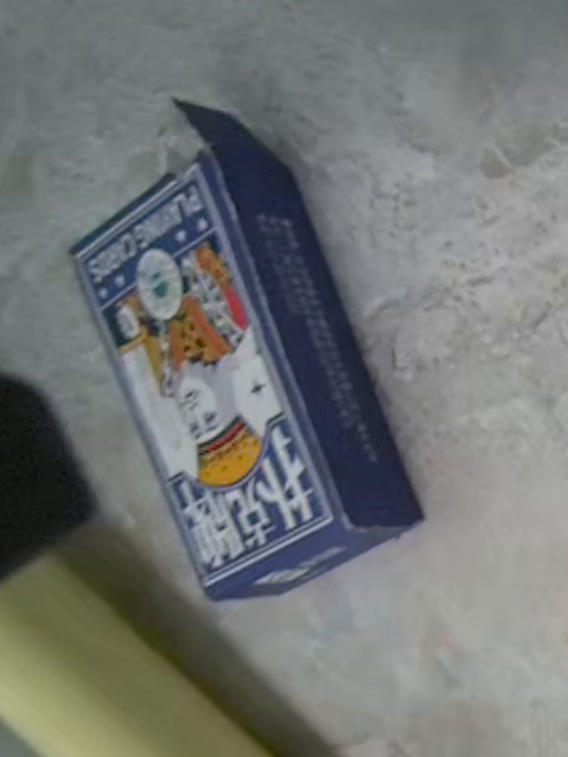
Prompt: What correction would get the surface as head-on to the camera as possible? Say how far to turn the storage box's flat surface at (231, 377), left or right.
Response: turn it 58° right

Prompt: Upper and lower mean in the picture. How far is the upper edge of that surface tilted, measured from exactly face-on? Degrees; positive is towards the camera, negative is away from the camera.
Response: -6

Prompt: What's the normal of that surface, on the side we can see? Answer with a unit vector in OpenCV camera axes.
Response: [-0.83, -0.06, -0.55]

